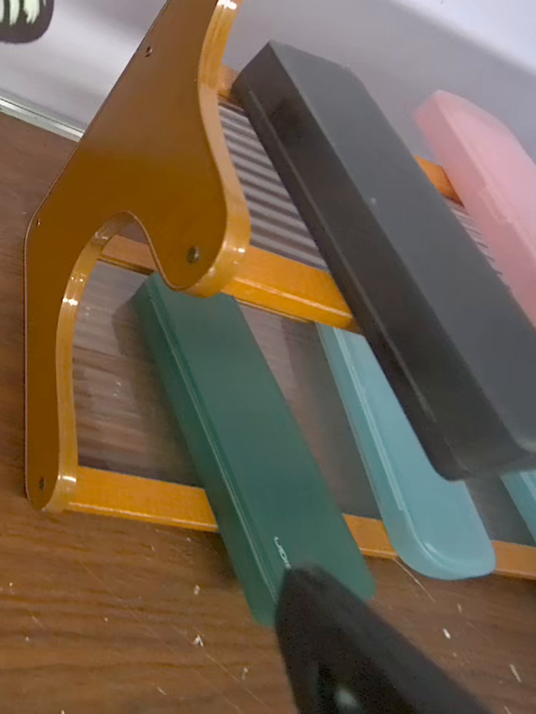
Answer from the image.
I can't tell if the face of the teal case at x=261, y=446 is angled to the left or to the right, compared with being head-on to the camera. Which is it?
right

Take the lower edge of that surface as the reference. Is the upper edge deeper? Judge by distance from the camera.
yes

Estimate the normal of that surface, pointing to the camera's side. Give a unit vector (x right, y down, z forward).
(0.67, -0.48, -0.56)

